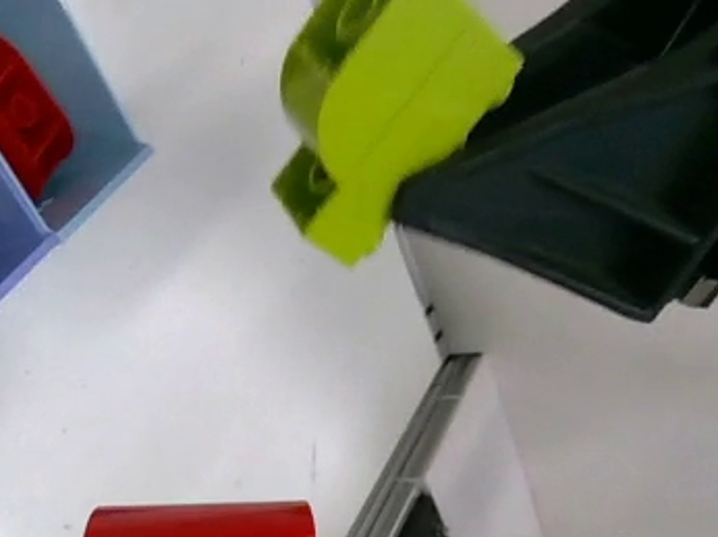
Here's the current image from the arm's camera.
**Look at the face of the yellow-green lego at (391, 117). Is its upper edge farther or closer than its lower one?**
Closer.

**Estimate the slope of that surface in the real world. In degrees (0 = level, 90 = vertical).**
54°.

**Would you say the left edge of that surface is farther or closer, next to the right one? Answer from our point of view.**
Closer.

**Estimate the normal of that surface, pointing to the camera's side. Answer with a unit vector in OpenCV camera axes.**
x=0.31, y=0.48, z=-0.82

